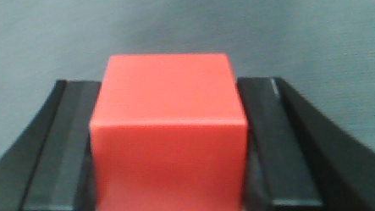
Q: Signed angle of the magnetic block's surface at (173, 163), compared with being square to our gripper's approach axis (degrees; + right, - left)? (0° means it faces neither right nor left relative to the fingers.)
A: -2
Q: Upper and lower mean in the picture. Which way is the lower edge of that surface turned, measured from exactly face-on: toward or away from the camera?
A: away
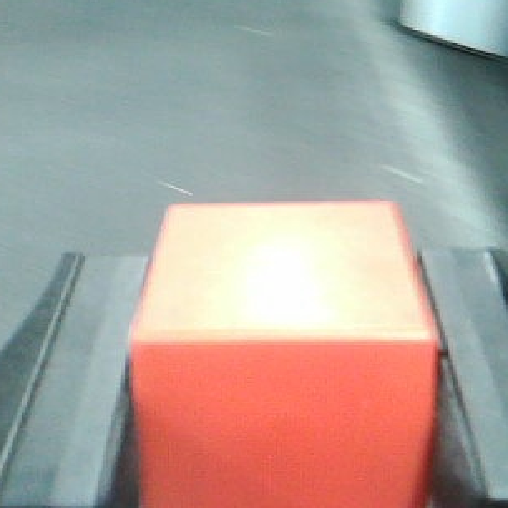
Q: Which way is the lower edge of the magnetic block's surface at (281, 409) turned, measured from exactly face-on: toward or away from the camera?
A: away
